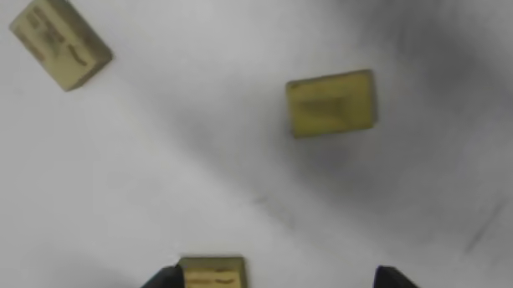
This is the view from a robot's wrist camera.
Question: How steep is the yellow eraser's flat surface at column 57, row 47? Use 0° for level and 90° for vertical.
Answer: 3 degrees

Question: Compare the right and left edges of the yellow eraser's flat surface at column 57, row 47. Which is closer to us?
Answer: Right

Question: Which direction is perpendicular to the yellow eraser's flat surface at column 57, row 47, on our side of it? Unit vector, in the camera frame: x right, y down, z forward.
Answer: [-0.18, 0.32, -0.93]

